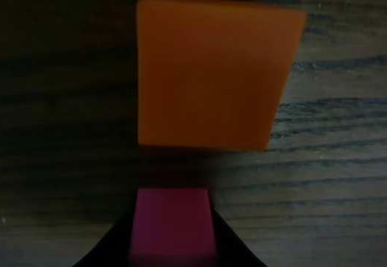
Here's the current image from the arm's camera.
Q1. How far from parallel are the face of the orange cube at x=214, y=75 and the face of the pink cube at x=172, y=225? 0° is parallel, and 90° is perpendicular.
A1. 88 deg.

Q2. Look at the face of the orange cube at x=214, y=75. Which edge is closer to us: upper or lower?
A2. The upper edge.

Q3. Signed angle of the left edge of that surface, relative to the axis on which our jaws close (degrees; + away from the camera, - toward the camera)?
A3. 0

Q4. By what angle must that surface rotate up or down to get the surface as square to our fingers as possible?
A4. Turn it 5 deg up.

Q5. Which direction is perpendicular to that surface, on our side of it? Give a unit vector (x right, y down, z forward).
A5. x=0.06, y=0.52, z=-0.85

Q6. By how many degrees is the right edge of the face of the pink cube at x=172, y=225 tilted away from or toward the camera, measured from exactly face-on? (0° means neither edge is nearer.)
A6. 4 deg away from the camera.

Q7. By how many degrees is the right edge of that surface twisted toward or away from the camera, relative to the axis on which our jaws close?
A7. 2 deg away from the camera.

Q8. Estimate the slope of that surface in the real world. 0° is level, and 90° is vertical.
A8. 88 deg.

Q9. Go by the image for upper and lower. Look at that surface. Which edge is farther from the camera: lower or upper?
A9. The upper edge.

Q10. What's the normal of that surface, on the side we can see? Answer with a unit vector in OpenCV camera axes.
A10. x=0.10, y=-0.84, z=-0.53

